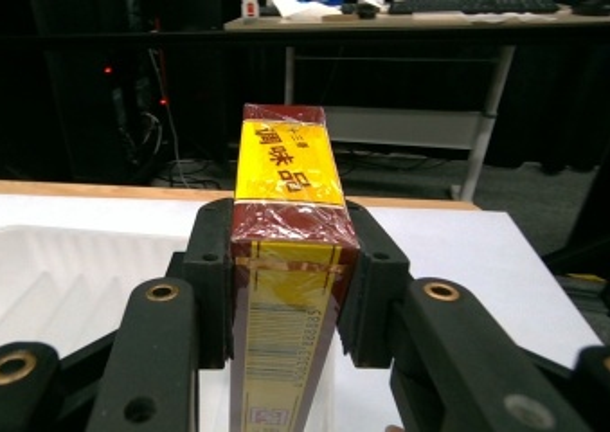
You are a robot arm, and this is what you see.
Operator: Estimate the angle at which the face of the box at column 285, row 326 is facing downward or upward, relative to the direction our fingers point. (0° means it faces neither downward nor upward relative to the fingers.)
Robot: Down by 16 deg.
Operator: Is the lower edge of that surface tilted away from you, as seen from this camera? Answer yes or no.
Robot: Yes.
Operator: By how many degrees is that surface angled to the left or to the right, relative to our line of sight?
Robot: Right by 3 deg.
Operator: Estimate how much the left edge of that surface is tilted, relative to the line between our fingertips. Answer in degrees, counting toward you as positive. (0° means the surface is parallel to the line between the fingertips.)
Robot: -3
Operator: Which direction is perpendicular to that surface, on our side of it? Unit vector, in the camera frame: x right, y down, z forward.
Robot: [0.08, 0.56, -0.82]
